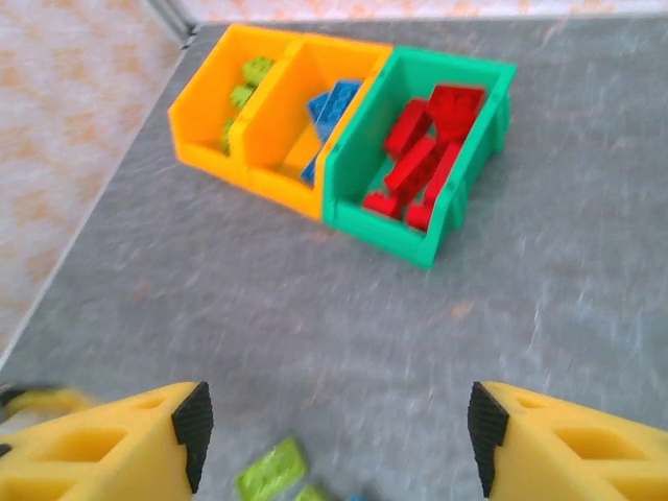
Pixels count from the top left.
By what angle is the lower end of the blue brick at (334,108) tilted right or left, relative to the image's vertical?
Left by 29 degrees.
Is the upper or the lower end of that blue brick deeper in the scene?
Upper.
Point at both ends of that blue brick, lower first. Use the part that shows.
(317,139) and (351,76)
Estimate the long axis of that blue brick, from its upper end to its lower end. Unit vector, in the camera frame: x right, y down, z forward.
[-0.43, 0.88, -0.21]
